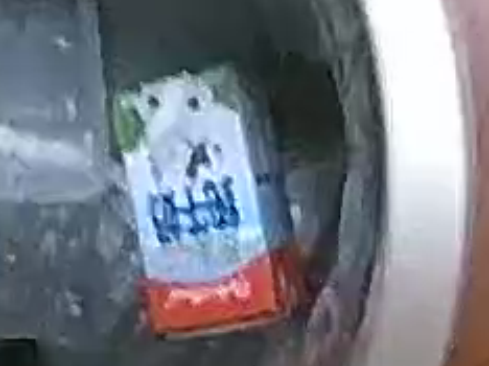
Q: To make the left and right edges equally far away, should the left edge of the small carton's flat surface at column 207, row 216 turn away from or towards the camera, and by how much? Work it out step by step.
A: Normal (right, down, forward): (-0.34, 0.02, -0.94)
Result: turn it 22 deg towards the camera
